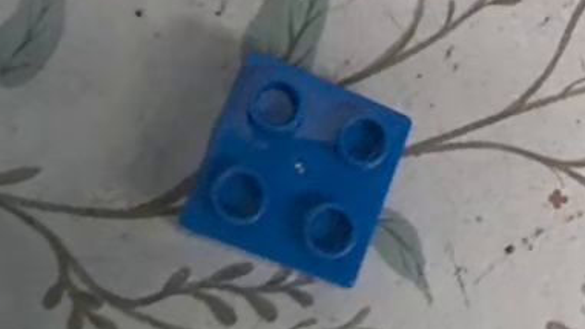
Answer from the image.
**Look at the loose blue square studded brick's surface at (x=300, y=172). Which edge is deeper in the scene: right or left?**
right

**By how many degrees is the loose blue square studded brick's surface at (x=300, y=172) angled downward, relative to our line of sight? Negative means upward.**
-3

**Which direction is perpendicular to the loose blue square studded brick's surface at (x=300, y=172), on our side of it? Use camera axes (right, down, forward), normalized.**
[0.16, -0.05, -0.99]

